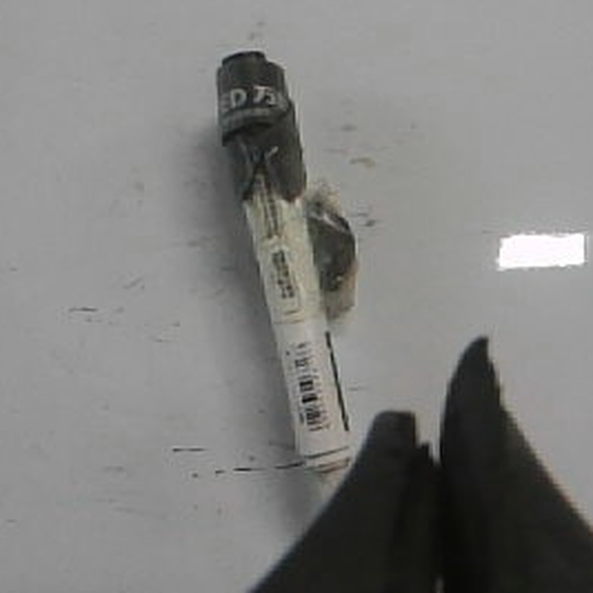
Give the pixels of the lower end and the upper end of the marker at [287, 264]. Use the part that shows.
[333, 474] and [239, 52]

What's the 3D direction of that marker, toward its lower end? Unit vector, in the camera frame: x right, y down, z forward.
[0.22, 0.98, 0.01]

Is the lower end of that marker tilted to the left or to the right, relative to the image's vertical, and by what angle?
13 degrees right.

